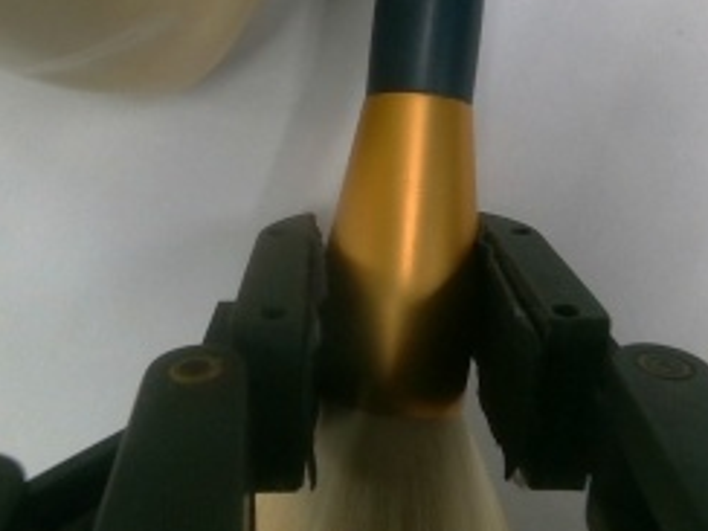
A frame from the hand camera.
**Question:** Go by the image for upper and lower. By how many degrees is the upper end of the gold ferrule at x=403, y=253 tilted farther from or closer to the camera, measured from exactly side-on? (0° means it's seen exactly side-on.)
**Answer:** 1° farther

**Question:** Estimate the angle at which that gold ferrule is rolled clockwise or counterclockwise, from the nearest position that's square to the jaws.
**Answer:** 3° CW

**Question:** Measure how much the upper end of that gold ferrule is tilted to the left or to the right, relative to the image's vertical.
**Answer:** 3° right

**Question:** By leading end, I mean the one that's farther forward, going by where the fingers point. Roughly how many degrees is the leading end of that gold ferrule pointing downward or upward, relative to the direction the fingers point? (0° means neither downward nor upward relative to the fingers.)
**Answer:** 69° up

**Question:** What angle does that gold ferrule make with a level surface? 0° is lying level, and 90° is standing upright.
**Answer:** 6°

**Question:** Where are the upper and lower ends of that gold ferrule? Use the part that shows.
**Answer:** x=410, y=95 and x=395, y=413

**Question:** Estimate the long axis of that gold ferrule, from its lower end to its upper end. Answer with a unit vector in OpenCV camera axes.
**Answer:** x=0.05, y=-1.00, z=0.00

